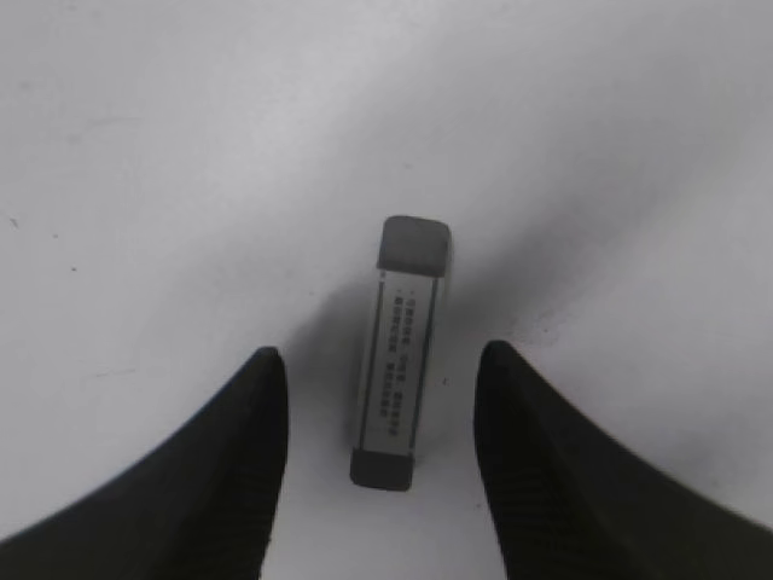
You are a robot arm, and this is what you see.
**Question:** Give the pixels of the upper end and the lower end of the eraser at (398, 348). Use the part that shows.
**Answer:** (422, 218) and (373, 487)

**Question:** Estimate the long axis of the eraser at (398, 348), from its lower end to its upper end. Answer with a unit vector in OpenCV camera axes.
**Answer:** (0.17, -0.95, -0.26)

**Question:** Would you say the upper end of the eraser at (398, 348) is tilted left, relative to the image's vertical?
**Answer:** no

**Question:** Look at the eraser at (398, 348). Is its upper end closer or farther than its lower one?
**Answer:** closer

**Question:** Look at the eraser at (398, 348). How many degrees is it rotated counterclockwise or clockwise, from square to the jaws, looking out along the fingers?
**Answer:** clockwise by 10°

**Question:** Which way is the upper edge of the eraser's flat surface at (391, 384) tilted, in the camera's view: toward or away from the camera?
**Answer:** toward the camera

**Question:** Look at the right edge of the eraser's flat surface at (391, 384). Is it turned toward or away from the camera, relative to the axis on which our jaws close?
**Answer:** toward the camera

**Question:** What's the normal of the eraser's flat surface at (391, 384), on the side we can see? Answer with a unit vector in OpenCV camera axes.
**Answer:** (-0.12, 0.27, -0.96)

